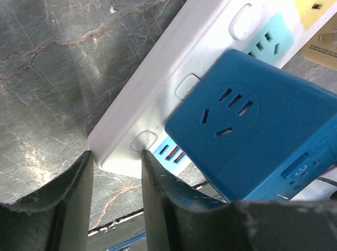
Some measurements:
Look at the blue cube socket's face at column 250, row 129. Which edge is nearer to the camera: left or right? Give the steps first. Normal (right, down, forward): [-0.57, -0.26, -0.78]
Result: the right edge
